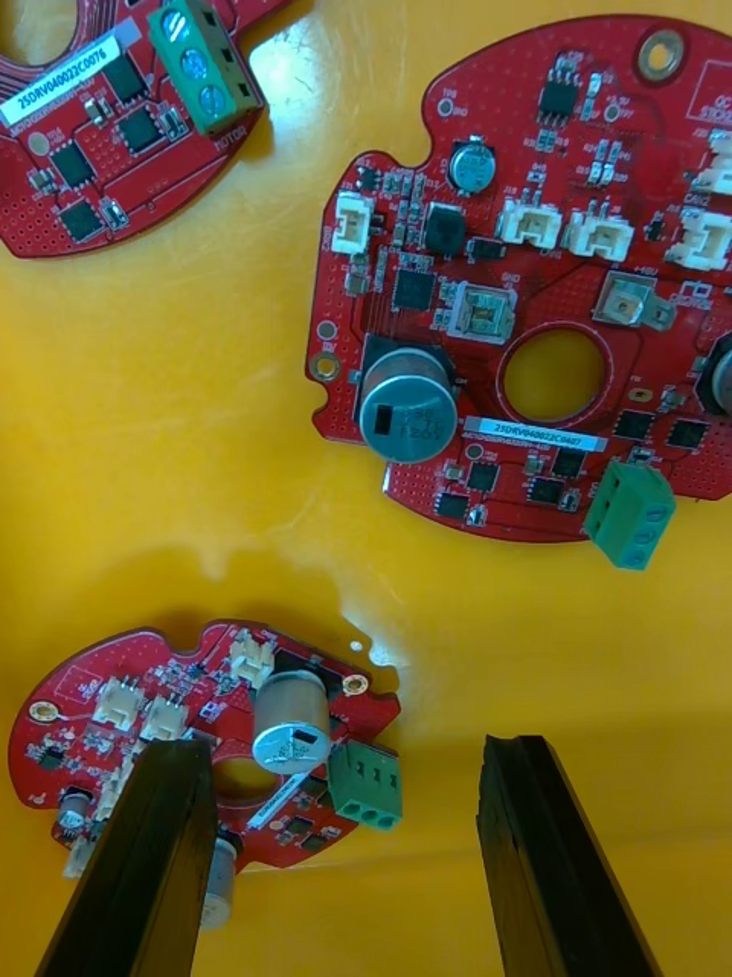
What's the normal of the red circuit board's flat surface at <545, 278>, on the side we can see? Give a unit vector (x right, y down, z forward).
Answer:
[-0.04, 0.51, -0.86]
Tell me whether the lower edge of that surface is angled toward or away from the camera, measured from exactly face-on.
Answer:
Away
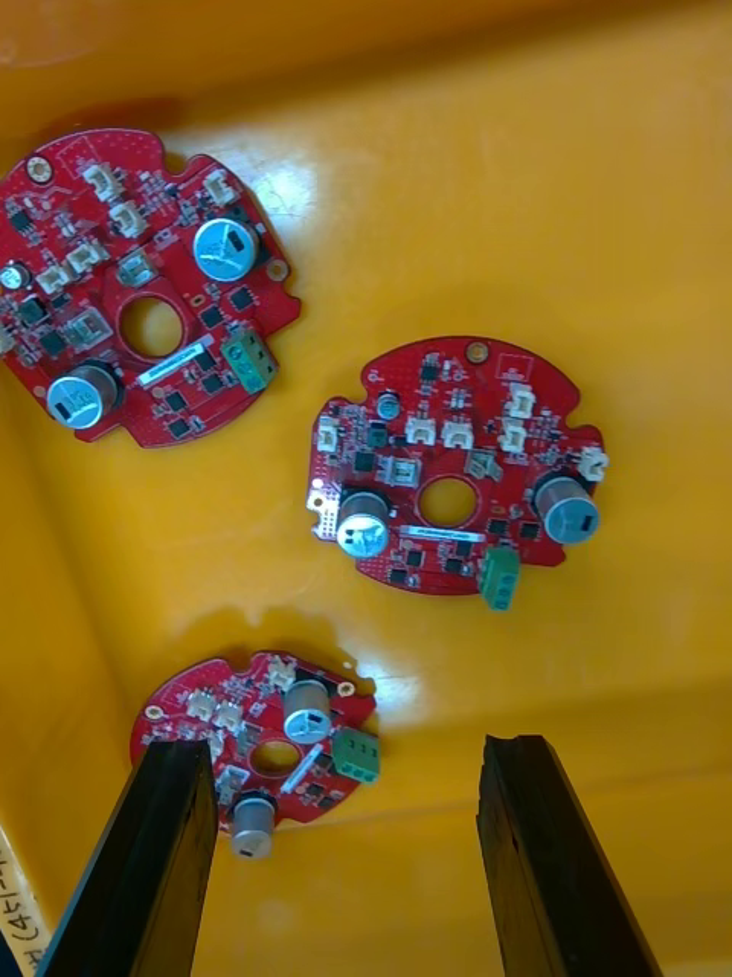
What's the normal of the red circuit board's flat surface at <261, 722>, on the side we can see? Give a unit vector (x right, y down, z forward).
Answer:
[0.11, 0.42, -0.90]
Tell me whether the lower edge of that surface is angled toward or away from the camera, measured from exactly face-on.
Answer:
Away
